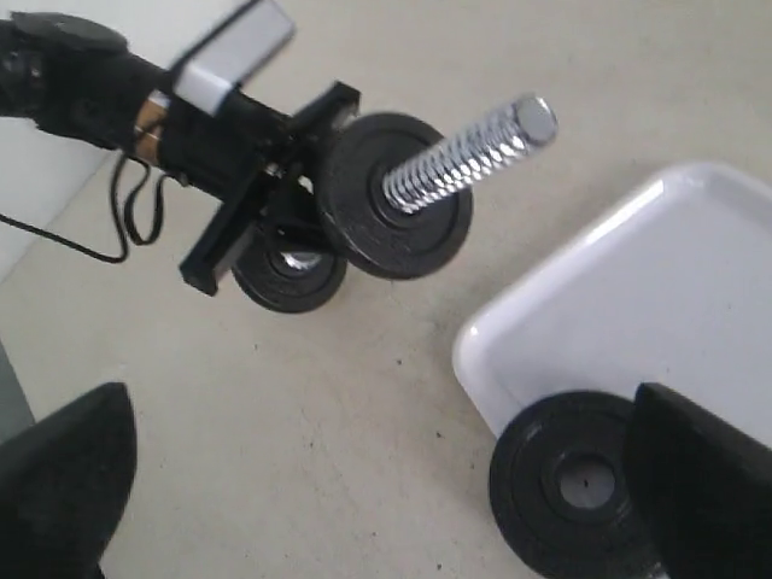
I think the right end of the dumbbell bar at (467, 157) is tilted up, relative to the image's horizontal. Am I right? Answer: yes
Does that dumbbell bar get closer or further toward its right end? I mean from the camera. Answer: closer
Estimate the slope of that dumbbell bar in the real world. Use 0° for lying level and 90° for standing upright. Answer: 22°
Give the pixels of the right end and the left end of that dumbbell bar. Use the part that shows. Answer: (553, 112) and (386, 200)
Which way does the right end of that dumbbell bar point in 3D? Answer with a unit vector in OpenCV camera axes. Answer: [0.56, -0.17, -0.81]
